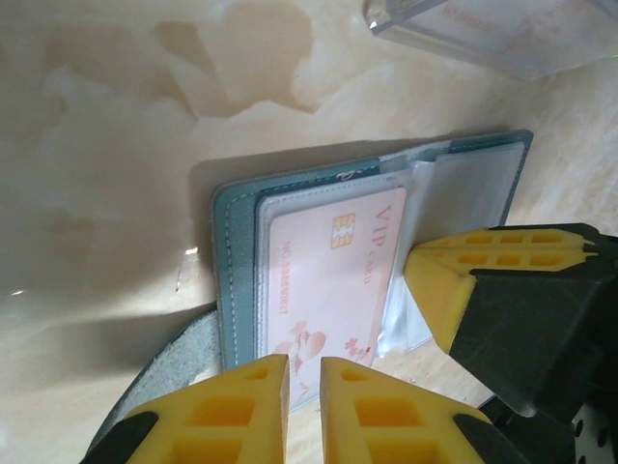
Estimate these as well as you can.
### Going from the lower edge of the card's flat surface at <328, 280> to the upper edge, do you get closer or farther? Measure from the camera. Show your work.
Normal (right, down, forward): (0.59, 0.41, -0.70)
Result: closer

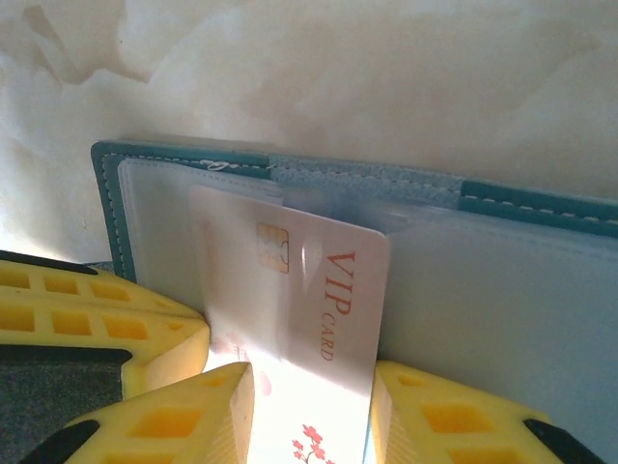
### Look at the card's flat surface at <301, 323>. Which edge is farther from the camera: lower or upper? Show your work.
Normal (right, down, forward): (-0.48, 0.32, -0.82)
Result: lower

